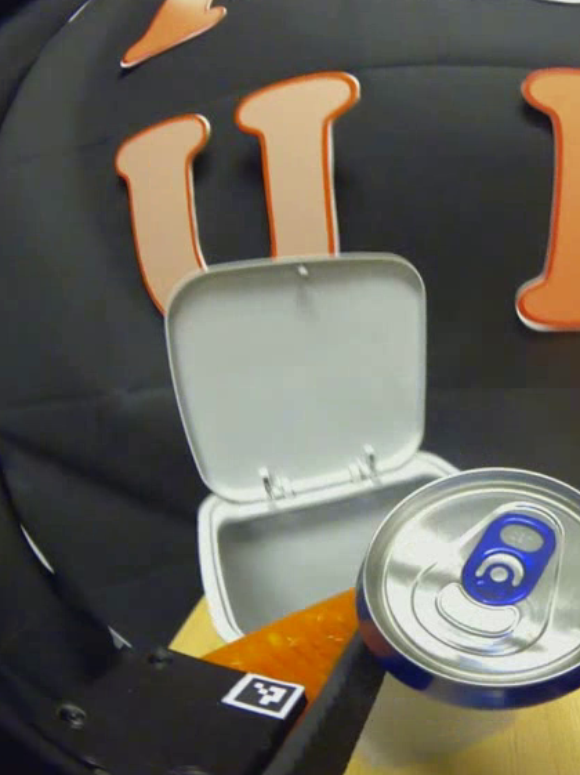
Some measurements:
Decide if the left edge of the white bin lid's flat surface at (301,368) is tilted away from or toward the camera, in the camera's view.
Toward the camera
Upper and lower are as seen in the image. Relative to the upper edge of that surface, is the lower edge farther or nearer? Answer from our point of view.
Farther
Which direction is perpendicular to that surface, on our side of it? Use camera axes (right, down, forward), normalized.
x=0.19, y=0.29, z=-0.94
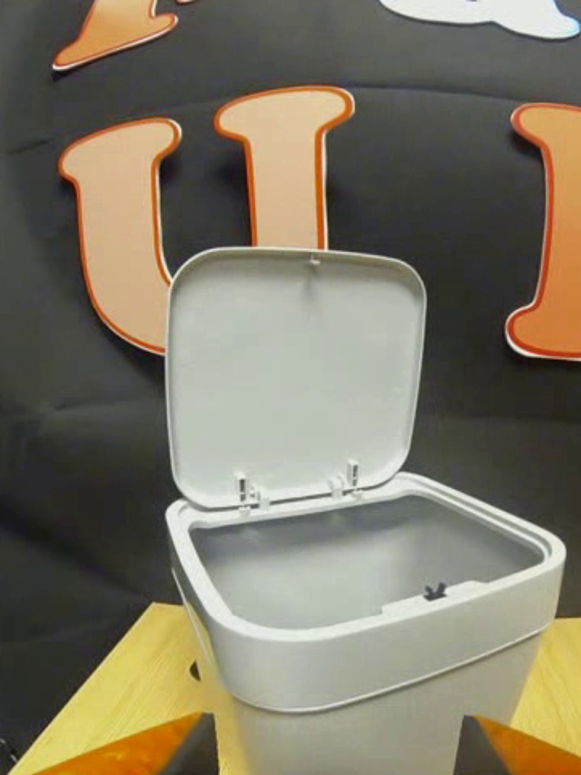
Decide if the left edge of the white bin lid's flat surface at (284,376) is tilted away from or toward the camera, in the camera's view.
Toward the camera
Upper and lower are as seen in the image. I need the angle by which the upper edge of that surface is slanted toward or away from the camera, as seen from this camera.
Toward the camera by 8 degrees
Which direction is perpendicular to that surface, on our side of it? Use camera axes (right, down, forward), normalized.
x=0.37, y=0.15, z=-0.92
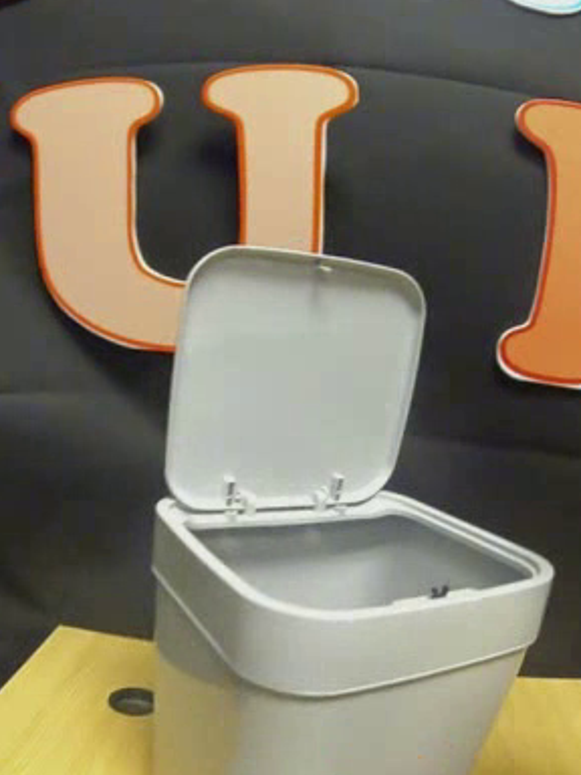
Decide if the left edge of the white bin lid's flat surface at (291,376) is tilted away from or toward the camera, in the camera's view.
Toward the camera
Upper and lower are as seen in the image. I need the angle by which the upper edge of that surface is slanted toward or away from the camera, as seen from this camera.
Toward the camera by 10 degrees
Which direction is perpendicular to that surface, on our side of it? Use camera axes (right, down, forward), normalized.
x=0.48, y=0.18, z=-0.86
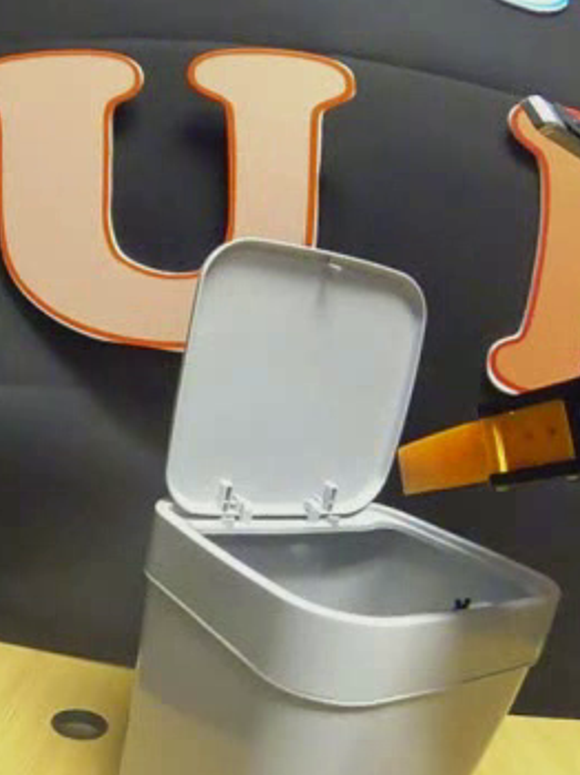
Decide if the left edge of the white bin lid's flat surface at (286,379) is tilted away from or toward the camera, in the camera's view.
Toward the camera
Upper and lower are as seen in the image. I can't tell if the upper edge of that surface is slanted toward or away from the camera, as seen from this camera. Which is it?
Toward the camera
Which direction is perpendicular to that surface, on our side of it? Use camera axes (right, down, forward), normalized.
x=0.57, y=0.19, z=-0.80
